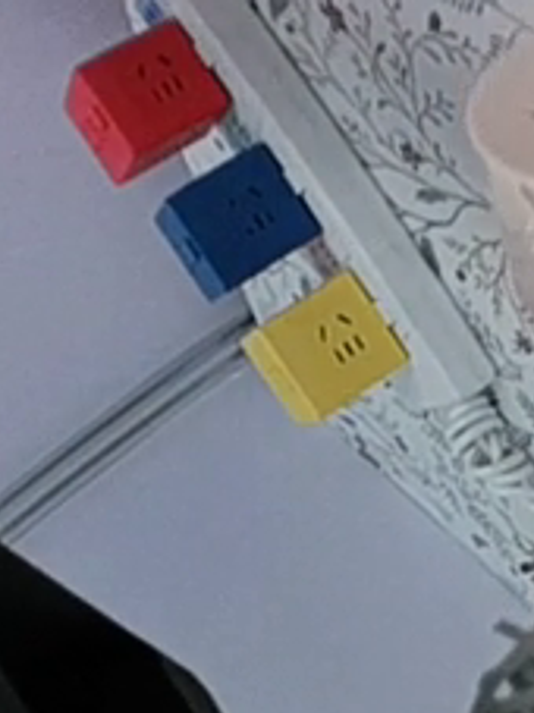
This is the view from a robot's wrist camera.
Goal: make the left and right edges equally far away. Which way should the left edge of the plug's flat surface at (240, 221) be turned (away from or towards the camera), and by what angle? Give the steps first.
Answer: Normal (right, down, forward): [0.20, -0.01, -0.98]
Result: Turn it away from the camera by 10 degrees
